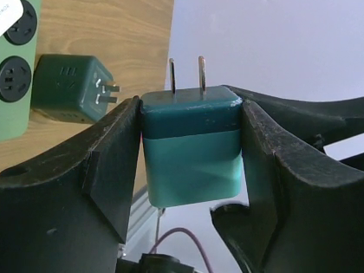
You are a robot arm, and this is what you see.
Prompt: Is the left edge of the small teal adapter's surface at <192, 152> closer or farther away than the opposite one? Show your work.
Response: Normal (right, down, forward): x=0.11, y=0.36, z=-0.93
Result: Closer

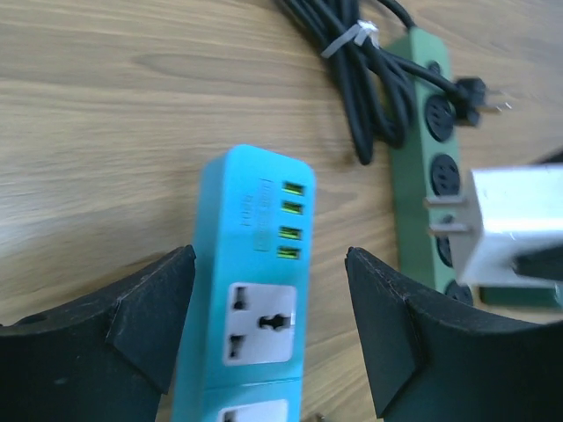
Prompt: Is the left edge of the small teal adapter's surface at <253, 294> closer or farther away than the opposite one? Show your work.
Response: Normal (right, down, forward): x=0.54, y=-0.11, z=-0.83
Result: Closer

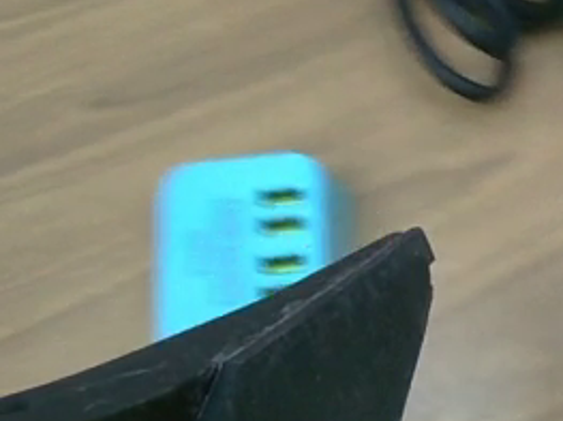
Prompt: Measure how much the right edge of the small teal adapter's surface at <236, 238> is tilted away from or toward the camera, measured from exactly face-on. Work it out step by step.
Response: Normal (right, down, forward): x=-0.29, y=-0.25, z=-0.92
Result: Toward by 20°

